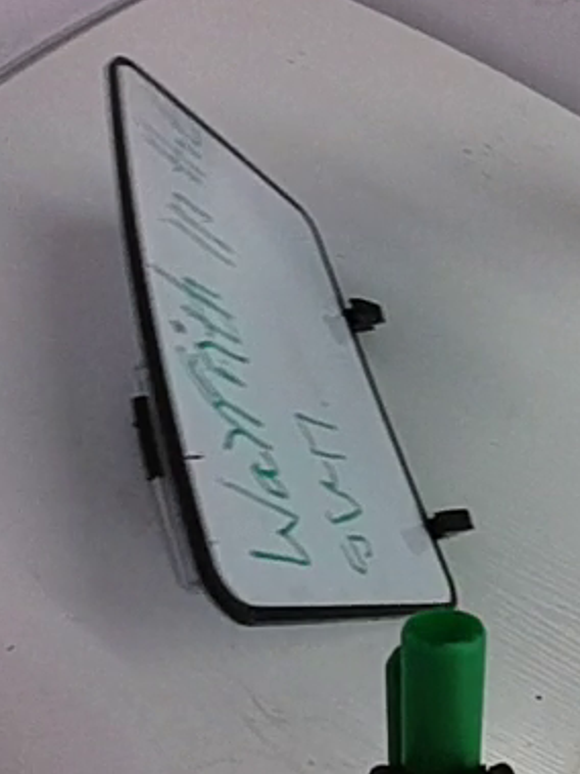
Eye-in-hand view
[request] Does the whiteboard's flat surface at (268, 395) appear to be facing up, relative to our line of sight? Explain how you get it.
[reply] Normal (right, down, forward): (0.79, -0.47, -0.38)
Result: Yes.
